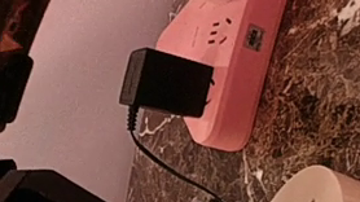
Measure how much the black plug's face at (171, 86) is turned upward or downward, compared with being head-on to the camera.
Downward by 1°
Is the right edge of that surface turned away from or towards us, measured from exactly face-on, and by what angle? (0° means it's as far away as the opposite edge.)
Away from us by 28°
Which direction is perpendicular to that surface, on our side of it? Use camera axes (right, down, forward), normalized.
(0.49, 0.04, -0.87)
